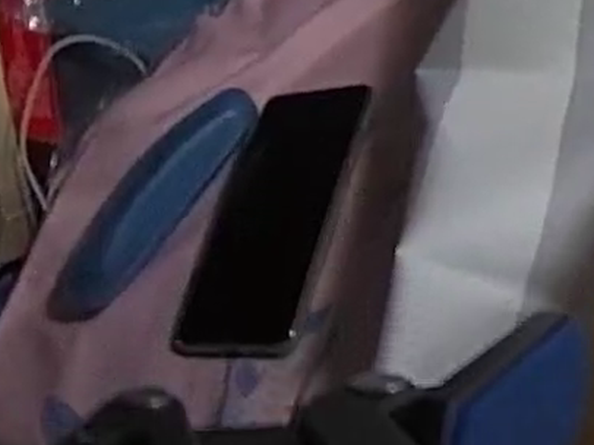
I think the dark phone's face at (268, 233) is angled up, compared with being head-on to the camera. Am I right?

Yes.

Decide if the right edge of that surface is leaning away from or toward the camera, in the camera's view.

Toward.

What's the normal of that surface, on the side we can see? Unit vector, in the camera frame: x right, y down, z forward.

x=-0.49, y=-0.59, z=-0.64

